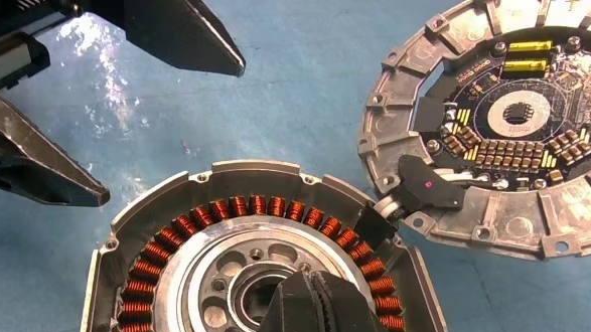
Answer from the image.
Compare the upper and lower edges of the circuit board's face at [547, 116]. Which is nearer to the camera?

Lower

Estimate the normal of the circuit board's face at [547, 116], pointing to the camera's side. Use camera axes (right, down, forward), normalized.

[-0.43, -0.43, -0.80]

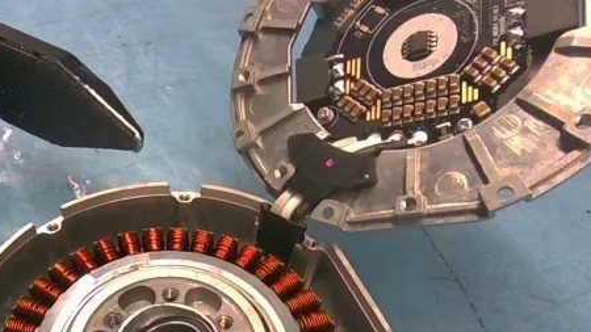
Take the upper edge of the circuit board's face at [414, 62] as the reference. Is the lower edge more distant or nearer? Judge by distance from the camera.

Nearer

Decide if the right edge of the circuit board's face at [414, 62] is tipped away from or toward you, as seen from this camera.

Toward

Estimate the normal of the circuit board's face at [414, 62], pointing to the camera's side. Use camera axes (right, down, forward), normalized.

[-0.34, -0.40, -0.85]

